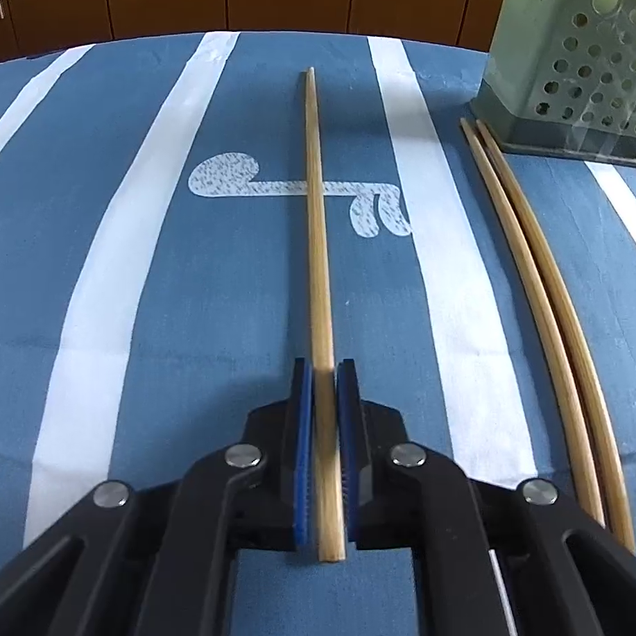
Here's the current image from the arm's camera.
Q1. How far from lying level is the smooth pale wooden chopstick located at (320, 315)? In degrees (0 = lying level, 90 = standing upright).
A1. 0 degrees

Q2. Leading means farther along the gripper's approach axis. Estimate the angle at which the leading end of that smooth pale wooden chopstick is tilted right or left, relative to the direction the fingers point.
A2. left by 3 degrees

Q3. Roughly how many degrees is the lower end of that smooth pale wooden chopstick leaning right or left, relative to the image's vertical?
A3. right by 3 degrees

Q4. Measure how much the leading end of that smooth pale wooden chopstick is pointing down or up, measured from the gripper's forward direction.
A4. up by 36 degrees

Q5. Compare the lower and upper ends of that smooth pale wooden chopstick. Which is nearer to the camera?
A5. lower

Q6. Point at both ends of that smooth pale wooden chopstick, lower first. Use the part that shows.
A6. (332, 562) and (310, 67)

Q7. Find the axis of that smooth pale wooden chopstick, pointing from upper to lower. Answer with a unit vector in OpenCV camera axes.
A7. x=0.03, y=0.85, z=-0.53

